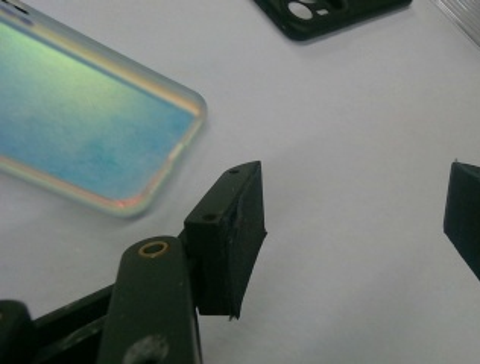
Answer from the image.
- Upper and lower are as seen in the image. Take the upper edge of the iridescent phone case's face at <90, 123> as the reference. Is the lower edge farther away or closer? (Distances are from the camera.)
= Closer
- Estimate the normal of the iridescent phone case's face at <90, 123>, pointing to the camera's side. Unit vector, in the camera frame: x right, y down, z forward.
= (0.17, -0.43, -0.88)
